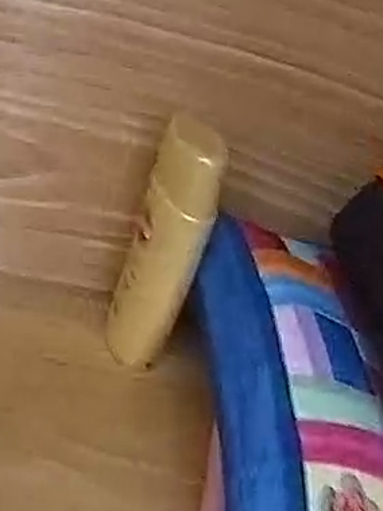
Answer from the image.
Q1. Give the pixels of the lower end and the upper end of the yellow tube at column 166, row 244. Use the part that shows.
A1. column 122, row 365 and column 202, row 120

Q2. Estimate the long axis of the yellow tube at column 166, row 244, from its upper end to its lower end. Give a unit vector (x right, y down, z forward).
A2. x=-0.32, y=0.82, z=0.48

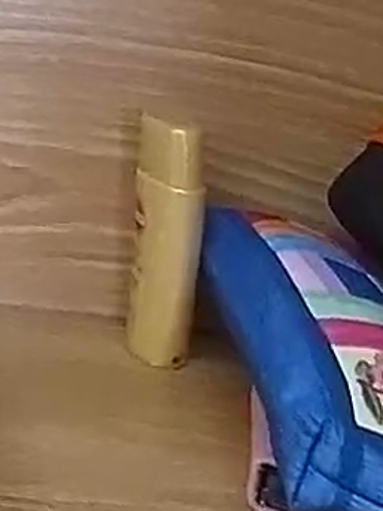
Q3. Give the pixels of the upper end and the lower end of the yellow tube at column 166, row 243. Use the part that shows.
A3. column 171, row 118 and column 154, row 368

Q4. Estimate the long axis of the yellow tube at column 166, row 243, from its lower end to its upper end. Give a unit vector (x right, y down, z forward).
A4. x=0.14, y=-0.95, z=-0.29

